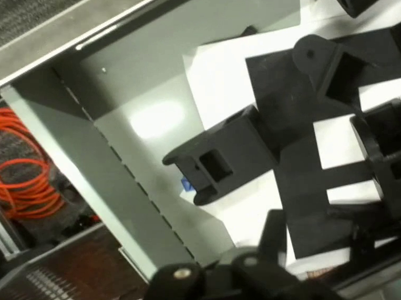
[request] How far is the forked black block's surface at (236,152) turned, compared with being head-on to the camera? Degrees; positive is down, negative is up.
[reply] 20
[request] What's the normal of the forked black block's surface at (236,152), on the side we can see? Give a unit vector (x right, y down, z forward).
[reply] (-0.21, 0.33, -0.92)
